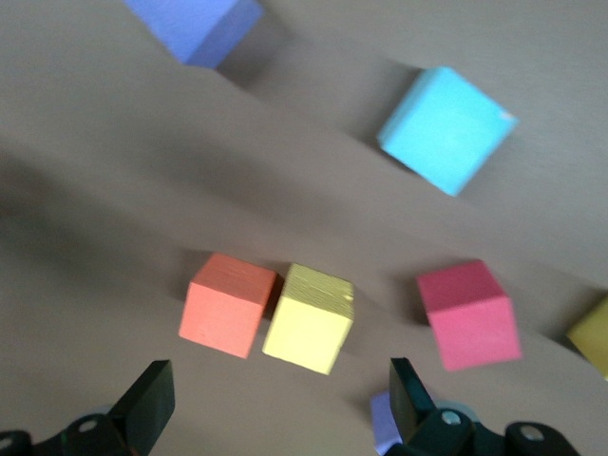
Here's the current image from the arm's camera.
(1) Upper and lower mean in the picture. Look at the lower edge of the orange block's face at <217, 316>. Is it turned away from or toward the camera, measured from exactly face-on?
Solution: away
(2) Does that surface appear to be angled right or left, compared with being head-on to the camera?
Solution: left
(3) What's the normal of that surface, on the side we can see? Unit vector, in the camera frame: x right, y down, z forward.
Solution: [-0.12, 0.35, -0.93]
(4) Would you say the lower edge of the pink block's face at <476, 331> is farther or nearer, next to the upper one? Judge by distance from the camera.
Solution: farther
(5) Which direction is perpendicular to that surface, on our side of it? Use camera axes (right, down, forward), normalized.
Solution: [-0.14, 0.35, -0.93]
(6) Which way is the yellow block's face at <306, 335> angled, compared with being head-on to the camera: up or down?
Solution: down
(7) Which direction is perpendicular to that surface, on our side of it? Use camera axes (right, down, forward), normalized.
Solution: [-0.12, 0.36, -0.93]
